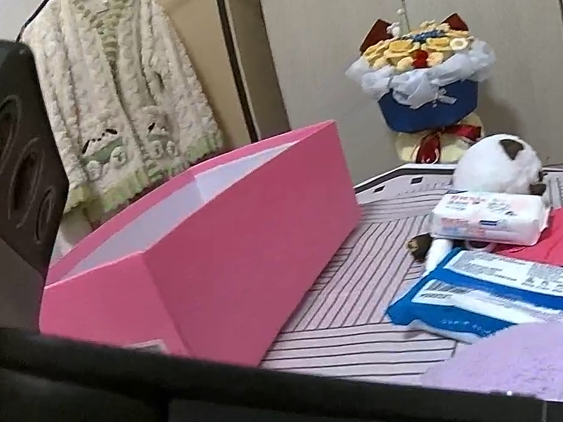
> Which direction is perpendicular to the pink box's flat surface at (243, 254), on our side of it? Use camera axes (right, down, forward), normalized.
[0.82, -0.18, -0.54]
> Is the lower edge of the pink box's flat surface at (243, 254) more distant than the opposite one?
No.
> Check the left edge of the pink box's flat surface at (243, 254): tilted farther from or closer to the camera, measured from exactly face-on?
Closer.
